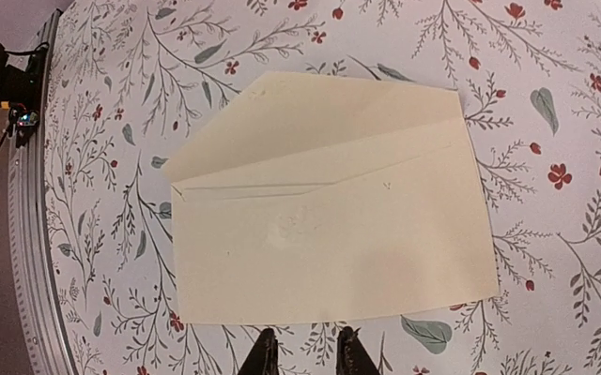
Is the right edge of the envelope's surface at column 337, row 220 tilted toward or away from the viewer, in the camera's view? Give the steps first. Normal (right, down, forward): (-0.33, -0.17, -0.93)
Result: toward
